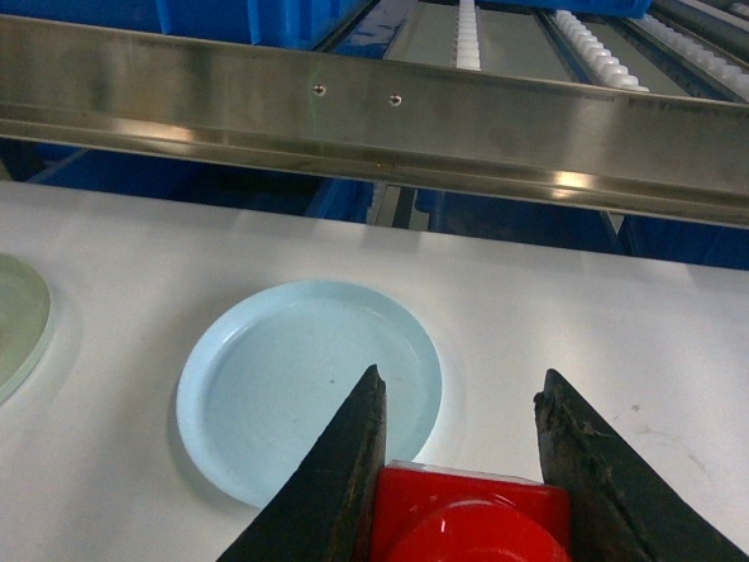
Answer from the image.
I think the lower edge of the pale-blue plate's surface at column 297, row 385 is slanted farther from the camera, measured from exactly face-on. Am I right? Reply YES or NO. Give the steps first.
Normal (right, down, forward): (0.03, -0.66, -0.75)
Result: NO
